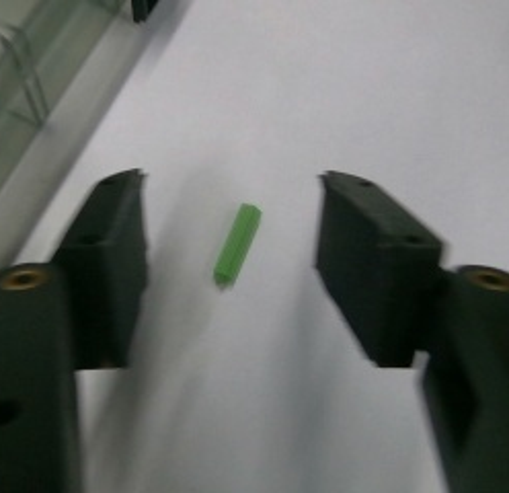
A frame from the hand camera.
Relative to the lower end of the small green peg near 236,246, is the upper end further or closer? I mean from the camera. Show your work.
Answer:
Ends: upper 254,205; lower 219,287
Axis, lower to upper (right, down, forward): [0.37, -0.89, 0.25]
Result: further
